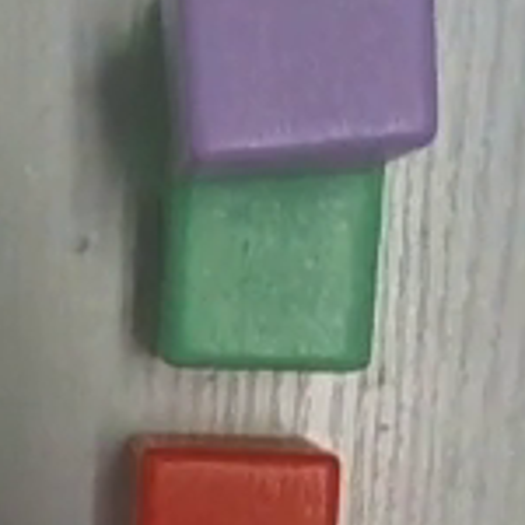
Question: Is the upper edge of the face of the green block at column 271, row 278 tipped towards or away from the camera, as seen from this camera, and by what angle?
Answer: 2° towards.

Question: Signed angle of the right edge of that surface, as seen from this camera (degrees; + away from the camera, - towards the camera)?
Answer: 8

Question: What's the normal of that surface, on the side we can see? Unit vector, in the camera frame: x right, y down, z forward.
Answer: (0.13, 0.02, -0.99)

